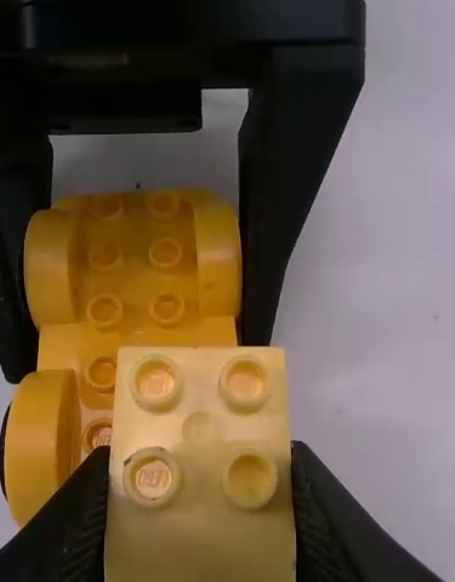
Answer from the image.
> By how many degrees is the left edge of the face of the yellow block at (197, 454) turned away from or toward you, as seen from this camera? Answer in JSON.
{"direction": "none", "degrees": 0}
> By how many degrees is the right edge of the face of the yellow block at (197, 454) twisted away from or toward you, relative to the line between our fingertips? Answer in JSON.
{"direction": "away", "degrees": 1}
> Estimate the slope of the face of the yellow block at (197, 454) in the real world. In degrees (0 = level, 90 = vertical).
1 degree
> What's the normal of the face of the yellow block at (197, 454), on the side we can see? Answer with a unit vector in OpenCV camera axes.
[0.06, -0.42, -0.90]
